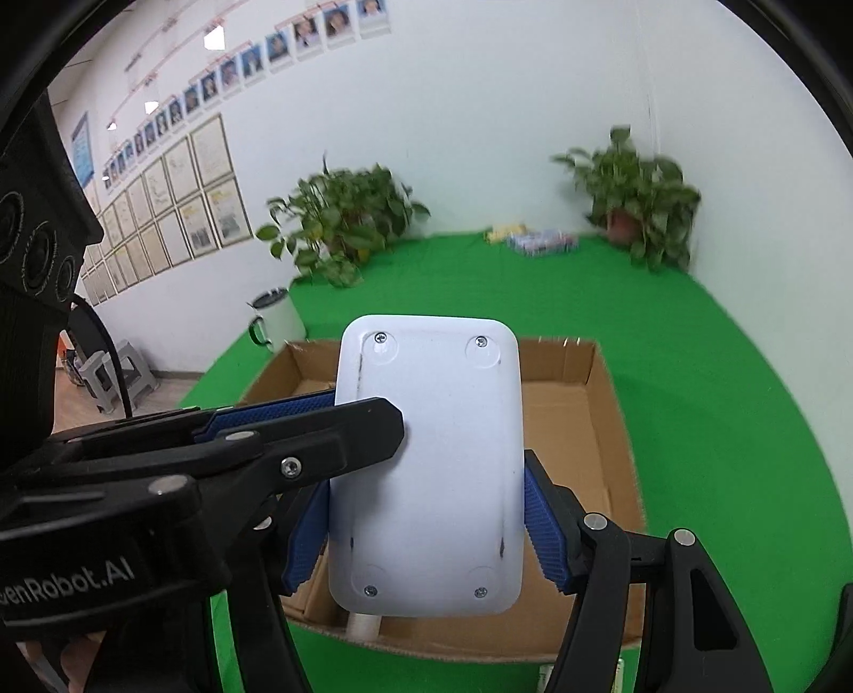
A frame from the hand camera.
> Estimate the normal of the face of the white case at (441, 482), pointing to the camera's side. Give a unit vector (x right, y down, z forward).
(0.05, -0.38, -0.92)
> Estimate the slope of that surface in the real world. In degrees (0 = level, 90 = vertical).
34°.
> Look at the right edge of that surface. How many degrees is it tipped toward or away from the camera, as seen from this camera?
6° away from the camera.
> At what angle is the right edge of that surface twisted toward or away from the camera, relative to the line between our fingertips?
3° away from the camera.
